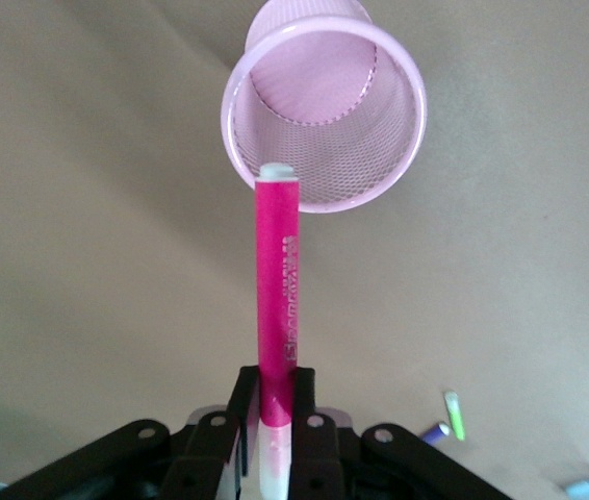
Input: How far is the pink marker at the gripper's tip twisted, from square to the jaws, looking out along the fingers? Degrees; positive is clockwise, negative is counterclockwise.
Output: 3
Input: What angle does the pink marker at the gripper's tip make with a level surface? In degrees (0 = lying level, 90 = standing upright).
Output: 25 deg
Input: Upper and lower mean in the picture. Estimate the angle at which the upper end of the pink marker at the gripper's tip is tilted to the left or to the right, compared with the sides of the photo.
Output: 1 deg to the right
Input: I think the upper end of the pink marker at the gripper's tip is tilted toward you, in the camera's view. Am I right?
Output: yes
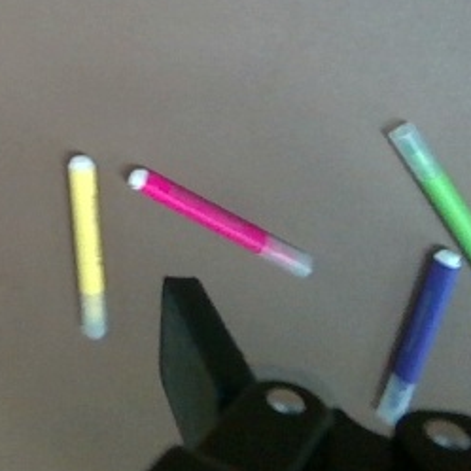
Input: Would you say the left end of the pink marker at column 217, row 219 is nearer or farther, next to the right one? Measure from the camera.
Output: nearer
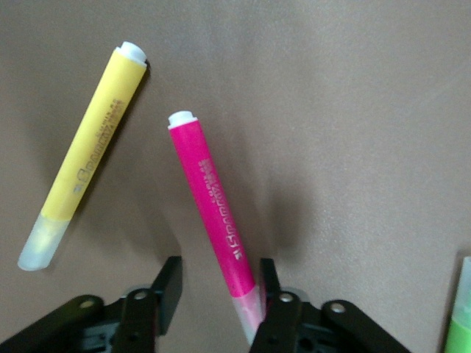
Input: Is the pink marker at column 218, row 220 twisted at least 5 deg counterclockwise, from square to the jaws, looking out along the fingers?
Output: yes
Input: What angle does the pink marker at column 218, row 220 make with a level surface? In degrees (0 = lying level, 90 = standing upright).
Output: 1 deg
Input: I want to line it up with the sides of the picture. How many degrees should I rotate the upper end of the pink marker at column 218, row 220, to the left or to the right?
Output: turn it 20 deg to the right
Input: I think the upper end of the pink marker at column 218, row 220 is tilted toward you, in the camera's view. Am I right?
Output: yes
